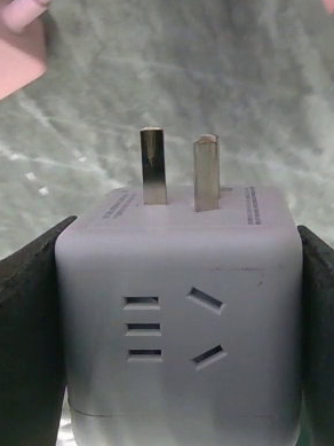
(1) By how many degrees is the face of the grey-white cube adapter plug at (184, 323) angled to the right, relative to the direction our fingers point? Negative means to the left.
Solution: -5
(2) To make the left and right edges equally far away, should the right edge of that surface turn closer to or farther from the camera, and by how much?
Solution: Turn it 7 deg farther from the camera
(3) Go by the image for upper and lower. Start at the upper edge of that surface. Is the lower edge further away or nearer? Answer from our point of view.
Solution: Further away
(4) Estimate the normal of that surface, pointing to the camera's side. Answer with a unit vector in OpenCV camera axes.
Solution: (-0.15, 0.26, -0.95)
